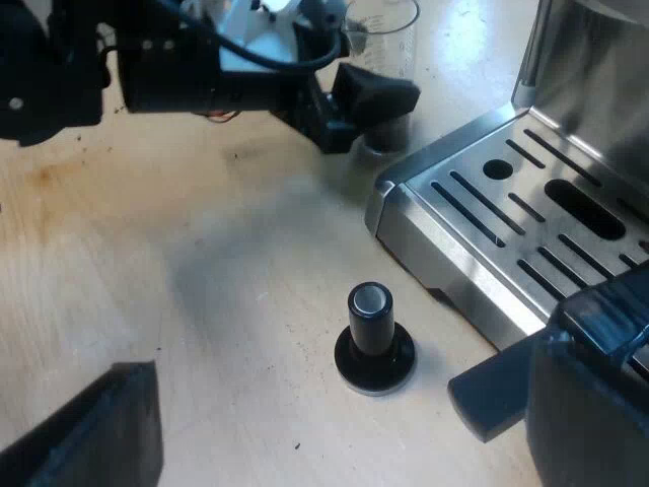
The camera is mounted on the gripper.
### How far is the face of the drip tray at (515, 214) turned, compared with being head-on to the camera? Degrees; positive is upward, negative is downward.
40

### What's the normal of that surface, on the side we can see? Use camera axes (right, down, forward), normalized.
[-0.11, -0.61, -0.79]

